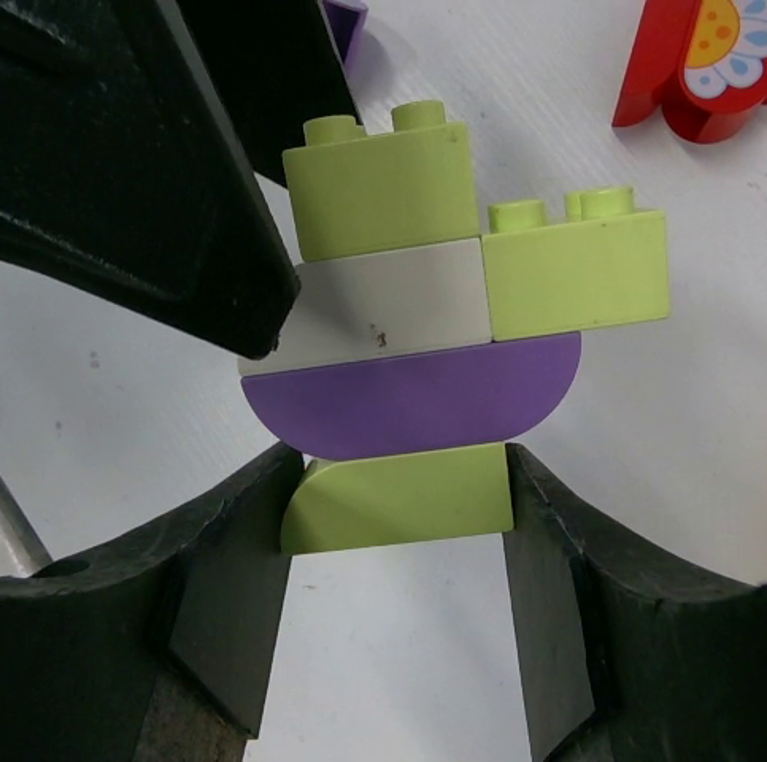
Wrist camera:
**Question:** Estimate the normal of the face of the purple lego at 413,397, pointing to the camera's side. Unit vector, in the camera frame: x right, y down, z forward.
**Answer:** (-0.08, 0.35, -0.93)

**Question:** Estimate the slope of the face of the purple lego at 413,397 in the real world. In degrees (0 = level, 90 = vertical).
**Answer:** 24°.

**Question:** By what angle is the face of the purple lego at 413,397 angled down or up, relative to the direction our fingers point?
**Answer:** 30° up.

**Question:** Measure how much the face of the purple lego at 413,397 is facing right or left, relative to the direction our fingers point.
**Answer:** 1° left.

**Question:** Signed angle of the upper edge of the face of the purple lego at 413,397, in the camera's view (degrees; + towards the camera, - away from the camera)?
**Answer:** 22

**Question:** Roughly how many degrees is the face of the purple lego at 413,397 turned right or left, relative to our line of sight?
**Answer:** 2° left.

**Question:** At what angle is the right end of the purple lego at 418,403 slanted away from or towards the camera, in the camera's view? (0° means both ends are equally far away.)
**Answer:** 6° towards.

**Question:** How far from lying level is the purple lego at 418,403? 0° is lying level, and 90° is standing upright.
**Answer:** 6°.

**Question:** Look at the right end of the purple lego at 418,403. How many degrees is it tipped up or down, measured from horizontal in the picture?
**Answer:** 8° up.

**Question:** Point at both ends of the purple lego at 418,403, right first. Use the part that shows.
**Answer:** 586,380 and 248,425

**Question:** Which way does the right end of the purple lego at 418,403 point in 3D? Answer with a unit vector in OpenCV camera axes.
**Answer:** (0.98, -0.13, -0.14)

